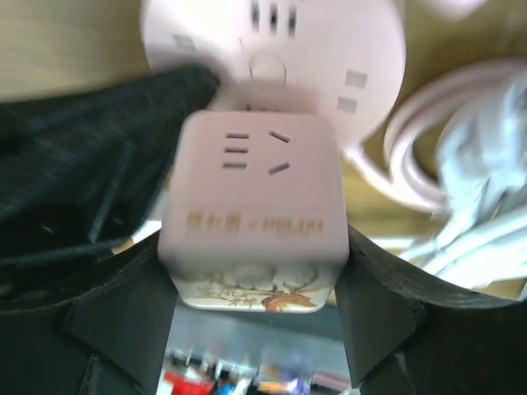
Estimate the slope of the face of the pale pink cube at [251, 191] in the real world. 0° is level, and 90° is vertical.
83°
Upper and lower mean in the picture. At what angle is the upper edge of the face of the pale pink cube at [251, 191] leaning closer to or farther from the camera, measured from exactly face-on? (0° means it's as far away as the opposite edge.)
29° farther
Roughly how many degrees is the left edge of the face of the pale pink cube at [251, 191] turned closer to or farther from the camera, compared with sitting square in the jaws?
3° closer
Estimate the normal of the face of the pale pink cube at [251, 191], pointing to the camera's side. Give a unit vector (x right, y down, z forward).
[0.02, -0.46, -0.89]
